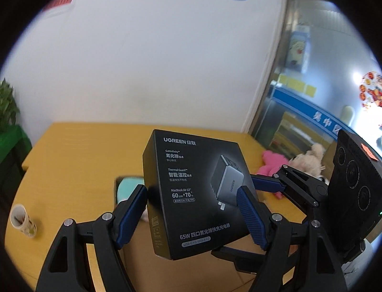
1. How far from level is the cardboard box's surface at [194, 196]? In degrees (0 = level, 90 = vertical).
31 deg.
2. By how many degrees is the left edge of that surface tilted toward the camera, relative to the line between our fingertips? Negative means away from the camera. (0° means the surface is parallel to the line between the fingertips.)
25
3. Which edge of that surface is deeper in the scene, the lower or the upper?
Upper.
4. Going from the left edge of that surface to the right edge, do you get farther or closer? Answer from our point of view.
Farther.
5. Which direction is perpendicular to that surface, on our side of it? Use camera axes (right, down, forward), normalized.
(0.43, -0.43, -0.80)
